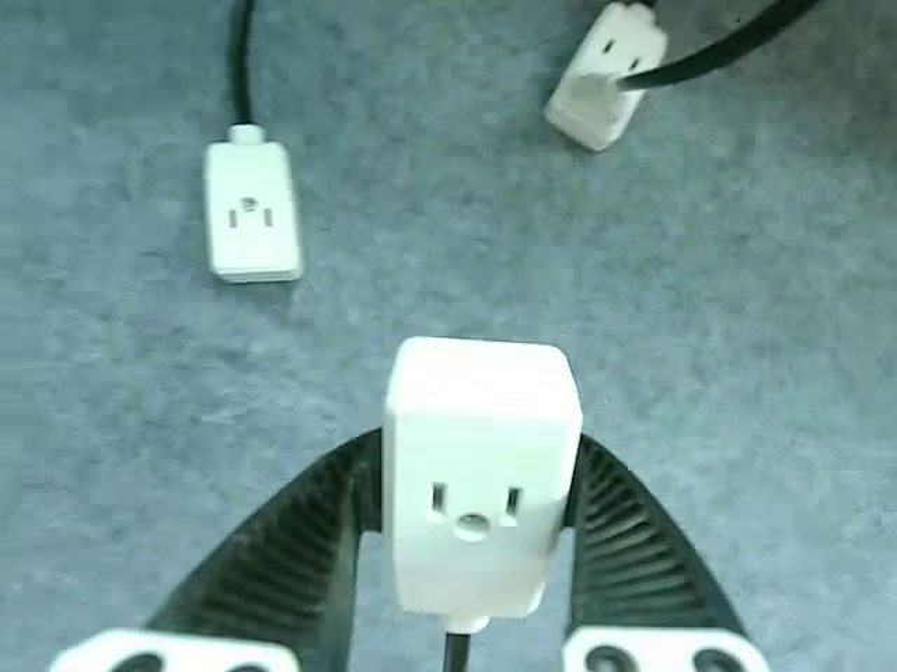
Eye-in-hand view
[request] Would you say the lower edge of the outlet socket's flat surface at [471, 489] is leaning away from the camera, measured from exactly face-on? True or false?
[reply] true
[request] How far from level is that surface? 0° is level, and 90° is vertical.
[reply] 24°
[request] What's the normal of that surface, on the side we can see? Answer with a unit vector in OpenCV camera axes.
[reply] (0.03, 0.44, -0.90)
